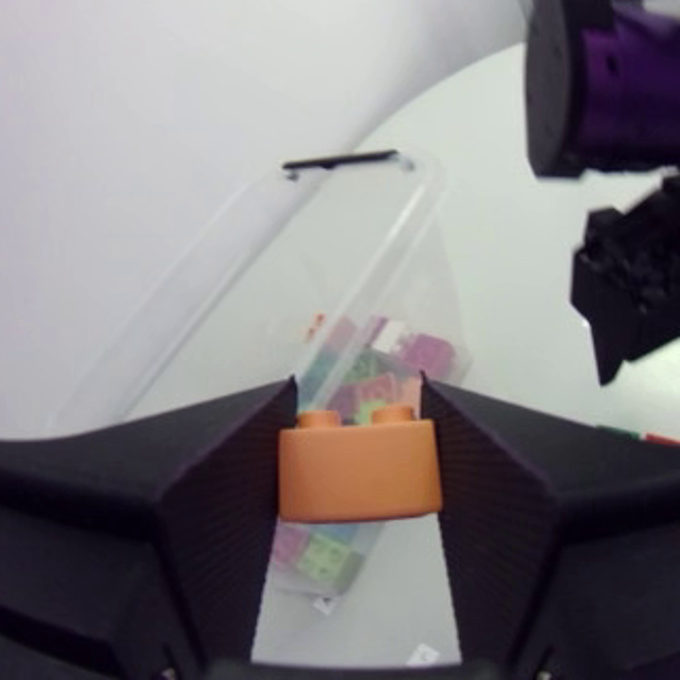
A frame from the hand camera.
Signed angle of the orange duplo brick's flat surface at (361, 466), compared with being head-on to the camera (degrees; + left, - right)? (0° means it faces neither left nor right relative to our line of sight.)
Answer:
0
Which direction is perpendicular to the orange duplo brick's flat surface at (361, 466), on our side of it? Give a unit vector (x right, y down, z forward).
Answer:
x=-0.04, y=-0.25, z=-0.97
